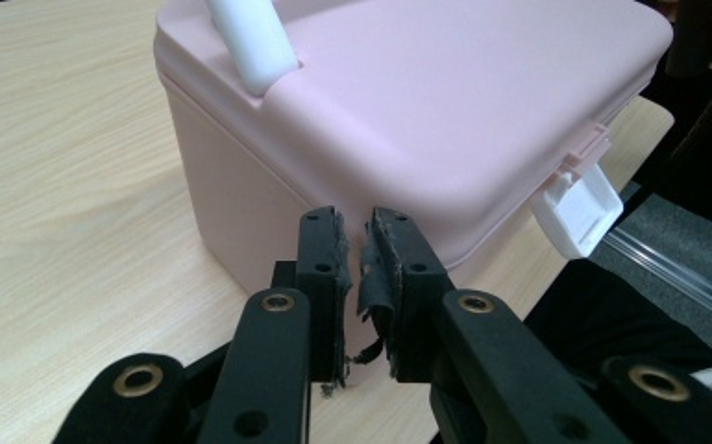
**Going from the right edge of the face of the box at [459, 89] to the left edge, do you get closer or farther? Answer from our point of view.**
closer

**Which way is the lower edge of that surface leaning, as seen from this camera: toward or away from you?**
toward

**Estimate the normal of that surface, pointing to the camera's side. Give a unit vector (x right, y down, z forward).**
x=0.19, y=-0.55, z=-0.82

